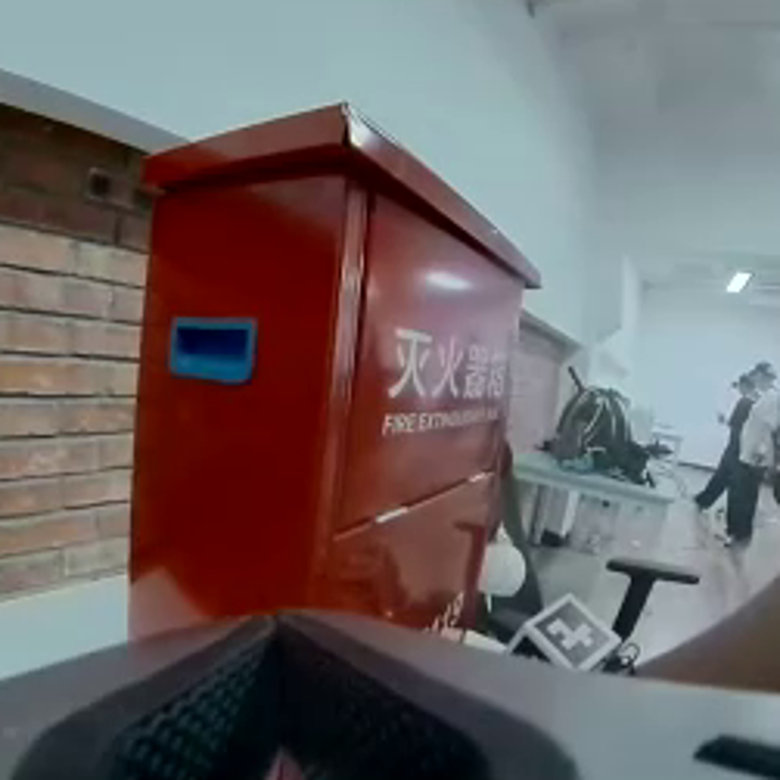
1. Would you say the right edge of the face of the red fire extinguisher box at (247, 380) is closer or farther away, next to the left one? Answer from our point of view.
Closer
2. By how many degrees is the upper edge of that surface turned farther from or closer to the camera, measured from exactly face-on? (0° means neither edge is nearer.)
Closer to the camera by 1 degree
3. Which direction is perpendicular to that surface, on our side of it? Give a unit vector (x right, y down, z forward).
[-0.42, 0.02, -0.91]
